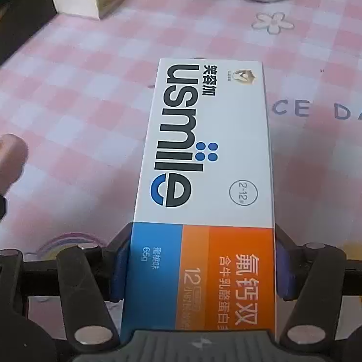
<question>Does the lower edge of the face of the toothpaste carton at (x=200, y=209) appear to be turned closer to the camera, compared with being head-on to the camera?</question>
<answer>Yes</answer>
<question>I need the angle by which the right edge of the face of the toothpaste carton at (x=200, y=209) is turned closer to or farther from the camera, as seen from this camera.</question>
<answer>Closer by 1 deg</answer>
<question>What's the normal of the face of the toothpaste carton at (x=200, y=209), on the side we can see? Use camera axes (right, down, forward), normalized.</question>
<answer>(-0.07, -0.47, -0.88)</answer>
